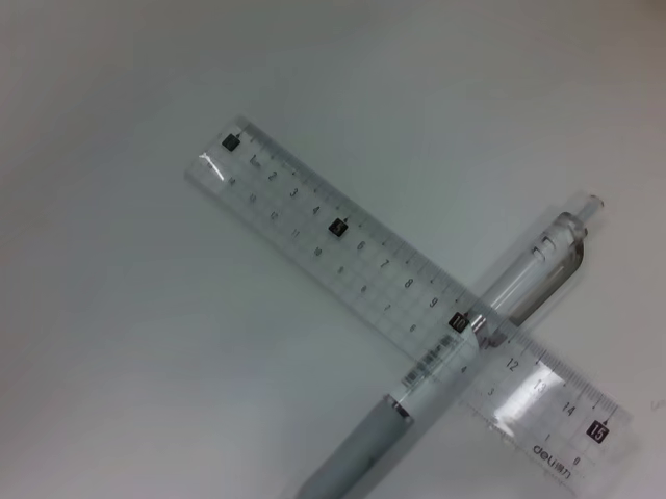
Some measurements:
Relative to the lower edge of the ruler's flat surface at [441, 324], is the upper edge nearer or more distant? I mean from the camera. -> more distant
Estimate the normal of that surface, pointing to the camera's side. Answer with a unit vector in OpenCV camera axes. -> (-0.10, -0.30, -0.95)
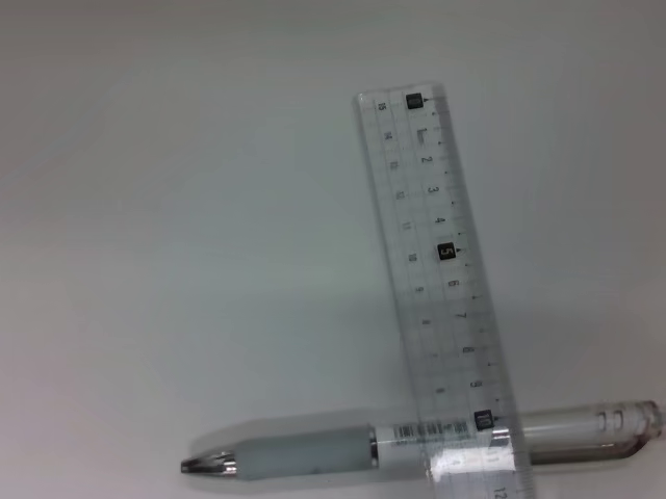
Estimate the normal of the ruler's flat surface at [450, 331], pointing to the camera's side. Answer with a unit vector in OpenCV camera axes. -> (0.00, -0.23, -0.97)
